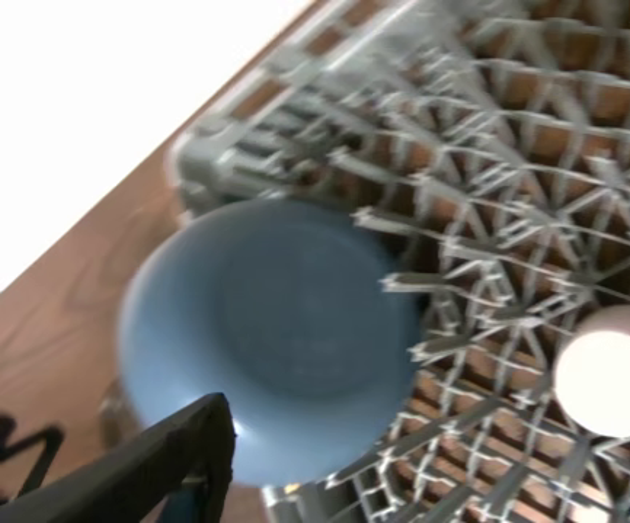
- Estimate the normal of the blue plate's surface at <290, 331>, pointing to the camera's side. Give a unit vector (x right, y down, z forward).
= (0.39, -0.42, -0.82)
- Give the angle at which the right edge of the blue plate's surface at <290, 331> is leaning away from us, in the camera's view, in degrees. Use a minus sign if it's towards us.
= 21
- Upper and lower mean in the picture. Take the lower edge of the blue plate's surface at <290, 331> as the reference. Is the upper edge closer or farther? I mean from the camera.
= farther
